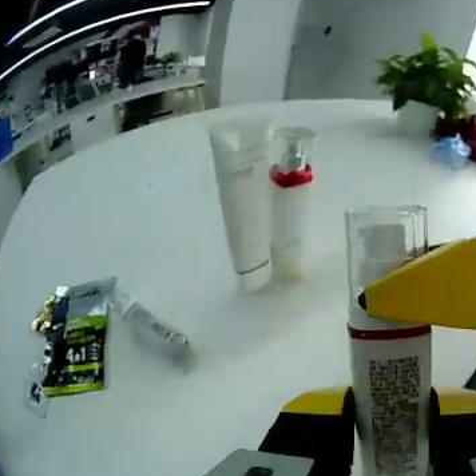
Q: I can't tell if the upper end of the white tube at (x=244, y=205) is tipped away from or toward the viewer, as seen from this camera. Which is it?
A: toward
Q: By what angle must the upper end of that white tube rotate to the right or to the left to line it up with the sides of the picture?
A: turn it right by 5°
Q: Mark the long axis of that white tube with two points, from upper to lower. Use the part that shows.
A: (x=240, y=120) and (x=256, y=290)
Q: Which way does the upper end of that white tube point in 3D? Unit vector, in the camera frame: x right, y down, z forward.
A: [-0.14, -0.81, -0.57]
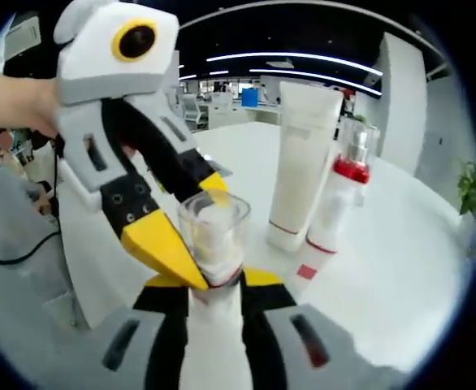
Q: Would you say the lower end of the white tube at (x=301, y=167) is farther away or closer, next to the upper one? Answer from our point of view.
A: farther away
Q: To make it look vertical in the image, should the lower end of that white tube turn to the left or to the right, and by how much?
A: turn it right by 11°
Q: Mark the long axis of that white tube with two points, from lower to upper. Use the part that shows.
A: (x=279, y=248) and (x=310, y=85)
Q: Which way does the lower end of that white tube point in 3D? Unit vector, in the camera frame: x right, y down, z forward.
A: [-0.07, 0.87, 0.48]
